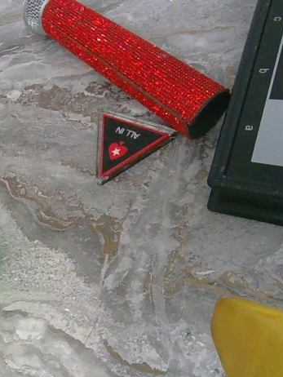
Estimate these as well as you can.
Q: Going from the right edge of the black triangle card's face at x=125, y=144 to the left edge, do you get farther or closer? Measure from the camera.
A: Farther
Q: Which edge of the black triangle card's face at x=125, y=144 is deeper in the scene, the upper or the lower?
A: Upper
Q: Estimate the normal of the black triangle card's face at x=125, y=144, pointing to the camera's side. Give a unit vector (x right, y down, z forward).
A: [-0.18, -0.39, -0.91]
